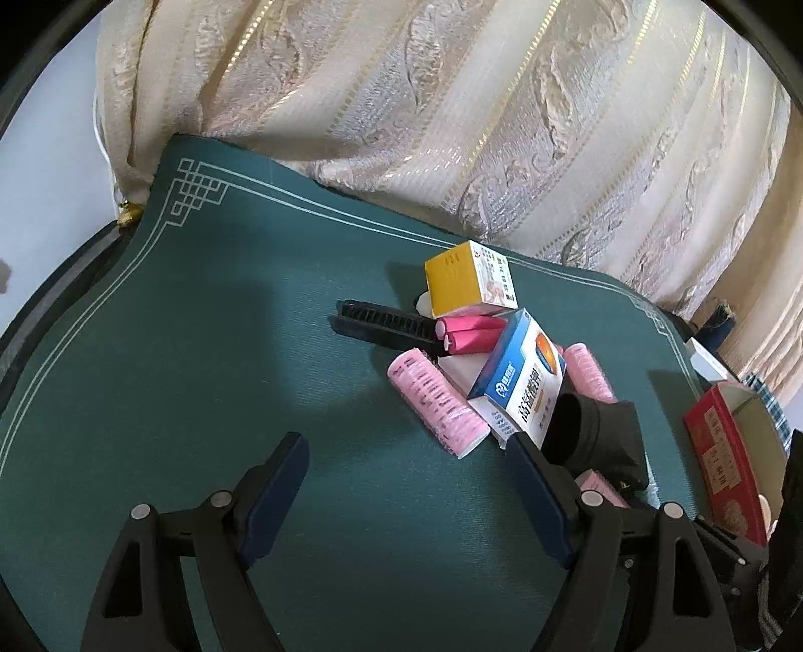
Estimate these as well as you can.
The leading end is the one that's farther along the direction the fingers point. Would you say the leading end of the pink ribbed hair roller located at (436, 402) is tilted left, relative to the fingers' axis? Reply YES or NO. YES
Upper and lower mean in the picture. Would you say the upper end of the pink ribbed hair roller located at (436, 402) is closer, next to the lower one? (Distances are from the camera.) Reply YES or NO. NO
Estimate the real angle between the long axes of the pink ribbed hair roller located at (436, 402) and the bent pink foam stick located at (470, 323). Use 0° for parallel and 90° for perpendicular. 71°.
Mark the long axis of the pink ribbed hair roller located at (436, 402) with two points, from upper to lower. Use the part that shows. (398, 357) and (475, 447)
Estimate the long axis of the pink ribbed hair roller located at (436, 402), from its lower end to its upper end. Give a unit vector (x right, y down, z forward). [-0.57, -0.63, 0.52]
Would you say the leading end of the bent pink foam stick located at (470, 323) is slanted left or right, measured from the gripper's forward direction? Right.
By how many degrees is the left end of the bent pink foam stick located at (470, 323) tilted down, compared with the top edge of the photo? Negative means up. 3
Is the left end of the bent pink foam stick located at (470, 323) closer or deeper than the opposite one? Closer.
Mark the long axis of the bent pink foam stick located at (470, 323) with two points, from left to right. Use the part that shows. (435, 325) and (506, 322)
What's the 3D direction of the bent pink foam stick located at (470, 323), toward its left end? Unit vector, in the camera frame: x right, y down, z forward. [-0.94, 0.06, -0.33]
